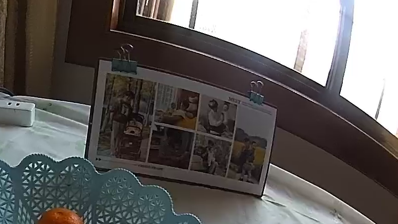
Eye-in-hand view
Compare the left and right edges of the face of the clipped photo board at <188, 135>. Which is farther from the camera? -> Right
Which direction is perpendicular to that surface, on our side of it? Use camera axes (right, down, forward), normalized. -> (0.46, 0.00, -0.89)
